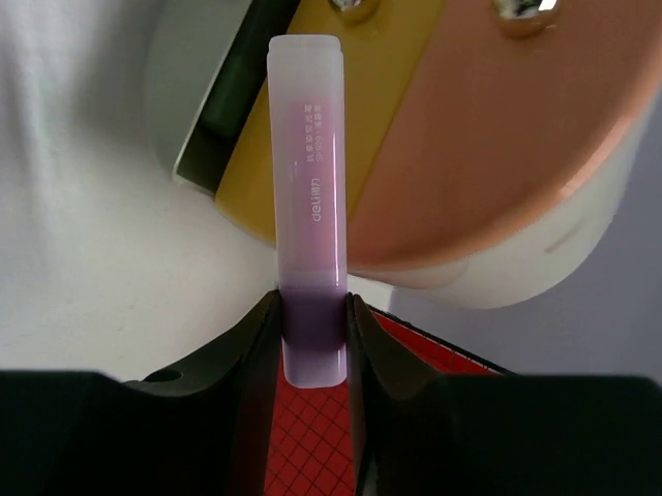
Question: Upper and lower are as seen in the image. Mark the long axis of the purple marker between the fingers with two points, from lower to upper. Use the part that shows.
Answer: <315, 386> and <303, 35>

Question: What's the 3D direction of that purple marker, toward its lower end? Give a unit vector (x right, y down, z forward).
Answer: (0.03, 0.99, 0.16)

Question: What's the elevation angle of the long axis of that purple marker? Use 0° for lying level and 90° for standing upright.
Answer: 15 degrees

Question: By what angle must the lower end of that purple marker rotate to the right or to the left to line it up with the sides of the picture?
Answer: turn it to the left by 2 degrees

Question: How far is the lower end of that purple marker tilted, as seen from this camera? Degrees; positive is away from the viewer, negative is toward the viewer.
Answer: 6

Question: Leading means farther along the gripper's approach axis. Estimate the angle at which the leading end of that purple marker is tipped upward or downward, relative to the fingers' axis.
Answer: upward by 49 degrees

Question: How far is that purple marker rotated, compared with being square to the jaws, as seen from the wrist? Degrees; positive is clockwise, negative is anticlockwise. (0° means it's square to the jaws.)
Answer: -3

